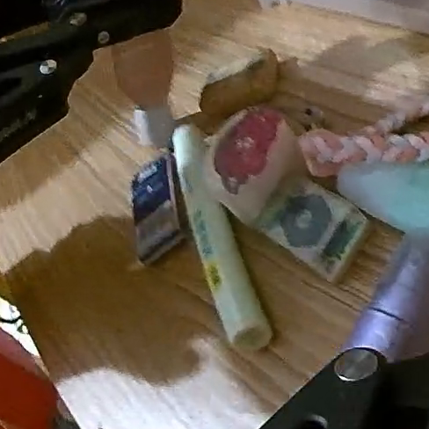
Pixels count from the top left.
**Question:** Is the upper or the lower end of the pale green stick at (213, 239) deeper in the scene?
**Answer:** upper

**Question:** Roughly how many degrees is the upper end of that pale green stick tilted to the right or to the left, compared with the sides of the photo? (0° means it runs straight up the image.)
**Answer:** 18° left

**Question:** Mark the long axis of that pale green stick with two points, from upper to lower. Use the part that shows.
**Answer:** (181, 123) and (257, 350)

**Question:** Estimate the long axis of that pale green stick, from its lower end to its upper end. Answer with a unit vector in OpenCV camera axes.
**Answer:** [-0.22, -0.68, 0.70]

